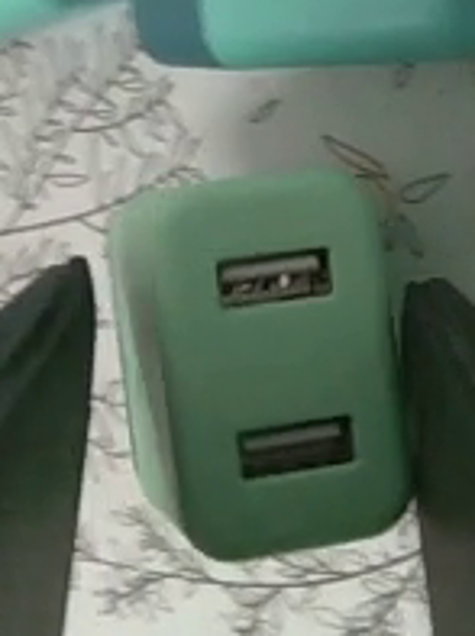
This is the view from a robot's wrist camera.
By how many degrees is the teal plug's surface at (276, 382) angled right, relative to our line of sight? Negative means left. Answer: 9
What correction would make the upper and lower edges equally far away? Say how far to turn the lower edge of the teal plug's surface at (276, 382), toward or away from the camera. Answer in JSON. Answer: {"turn": "toward", "degrees": 12}
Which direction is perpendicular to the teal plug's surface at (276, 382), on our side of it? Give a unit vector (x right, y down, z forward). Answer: x=0.13, y=0.16, z=-0.98
